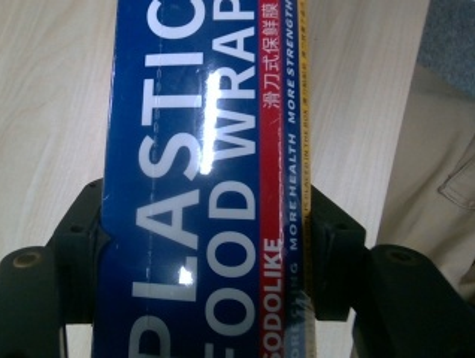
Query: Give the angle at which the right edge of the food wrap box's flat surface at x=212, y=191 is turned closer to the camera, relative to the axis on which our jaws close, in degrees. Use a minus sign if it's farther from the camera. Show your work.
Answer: Normal (right, down, forward): x=0.09, y=-0.18, z=-0.98
Line between the fingertips: x=0.98, y=0.00, z=0.22
Result: 7
